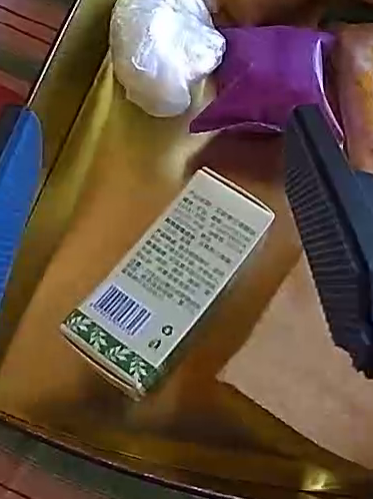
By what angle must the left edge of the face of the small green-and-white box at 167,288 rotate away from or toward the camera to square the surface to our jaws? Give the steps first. Normal (right, down, forward): x=0.05, y=-0.32, z=-0.95
Line between the fingertips: x=1.00, y=-0.01, z=0.06
Result: 0°
